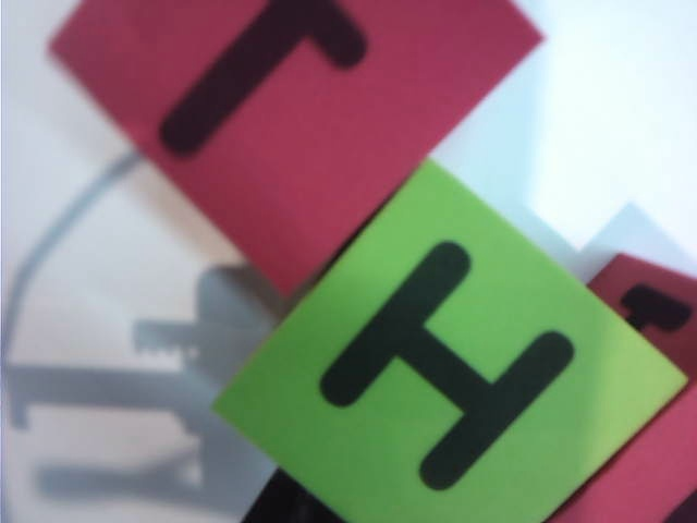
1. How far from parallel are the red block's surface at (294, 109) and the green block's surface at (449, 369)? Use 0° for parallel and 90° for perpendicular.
2°
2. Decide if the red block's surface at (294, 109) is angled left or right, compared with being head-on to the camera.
left
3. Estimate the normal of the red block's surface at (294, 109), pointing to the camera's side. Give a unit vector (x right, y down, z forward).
[-0.08, 0.16, -0.98]
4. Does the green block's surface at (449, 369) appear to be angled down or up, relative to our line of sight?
down
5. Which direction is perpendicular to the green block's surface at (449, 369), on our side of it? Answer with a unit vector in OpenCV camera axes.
[-0.05, 0.16, -0.99]
